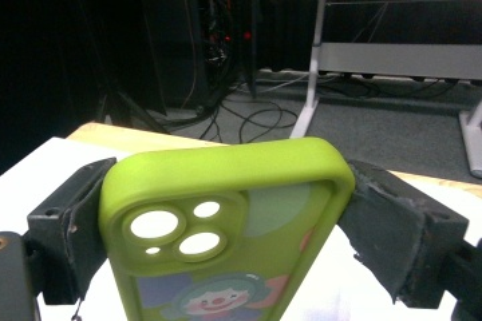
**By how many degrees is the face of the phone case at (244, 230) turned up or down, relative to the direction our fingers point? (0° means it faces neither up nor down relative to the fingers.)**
down by 21°

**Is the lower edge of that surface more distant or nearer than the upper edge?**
more distant

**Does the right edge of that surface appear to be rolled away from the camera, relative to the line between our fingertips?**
yes

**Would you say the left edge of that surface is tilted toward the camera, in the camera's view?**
yes

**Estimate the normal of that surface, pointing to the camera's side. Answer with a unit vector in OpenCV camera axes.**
(0.28, 0.62, -0.74)

